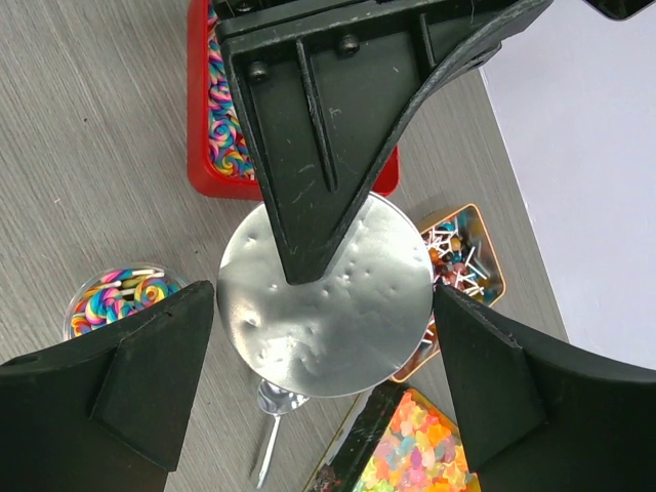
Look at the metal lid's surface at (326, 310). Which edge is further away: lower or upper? the lower edge
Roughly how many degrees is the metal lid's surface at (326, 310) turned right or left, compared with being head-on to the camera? 0 degrees
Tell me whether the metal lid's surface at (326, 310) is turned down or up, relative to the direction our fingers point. up
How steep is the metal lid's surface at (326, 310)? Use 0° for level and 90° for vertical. 32 degrees
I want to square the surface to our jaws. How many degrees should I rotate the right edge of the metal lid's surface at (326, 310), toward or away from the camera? 0 degrees
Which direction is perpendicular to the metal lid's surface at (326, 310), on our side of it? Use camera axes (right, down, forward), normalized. (0.00, 0.08, -1.00)
